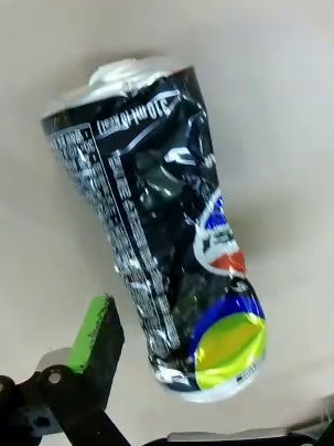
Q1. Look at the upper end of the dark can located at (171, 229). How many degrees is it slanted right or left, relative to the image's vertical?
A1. Left by 19°

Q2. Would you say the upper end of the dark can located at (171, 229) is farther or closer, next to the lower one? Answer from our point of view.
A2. Closer

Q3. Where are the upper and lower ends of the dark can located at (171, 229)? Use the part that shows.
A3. (113, 61) and (229, 396)

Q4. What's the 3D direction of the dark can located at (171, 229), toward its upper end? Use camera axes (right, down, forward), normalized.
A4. x=-0.30, y=-0.86, z=-0.41

